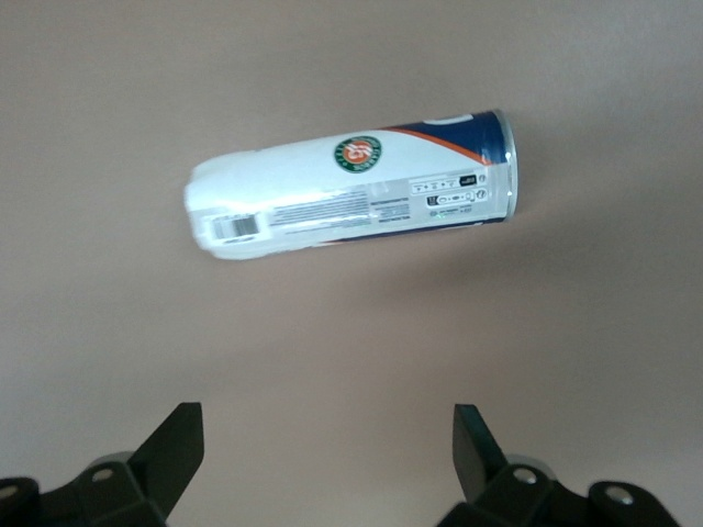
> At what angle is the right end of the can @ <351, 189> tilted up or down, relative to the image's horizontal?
Up by 10 degrees
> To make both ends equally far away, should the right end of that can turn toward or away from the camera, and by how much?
Turn it away from the camera by 5 degrees
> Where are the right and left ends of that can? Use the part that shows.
<516, 159> and <189, 220>
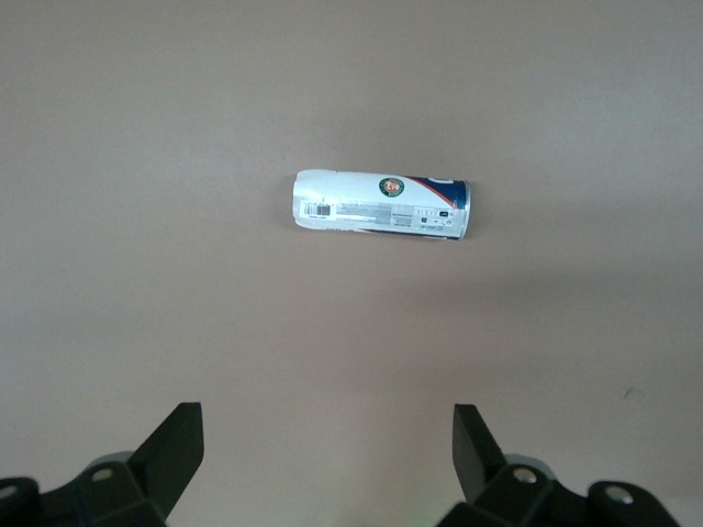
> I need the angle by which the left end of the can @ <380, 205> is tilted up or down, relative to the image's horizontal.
Up by 7 degrees
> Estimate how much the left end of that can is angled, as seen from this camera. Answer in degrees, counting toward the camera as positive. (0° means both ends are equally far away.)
0
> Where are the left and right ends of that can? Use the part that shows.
<293, 194> and <469, 216>
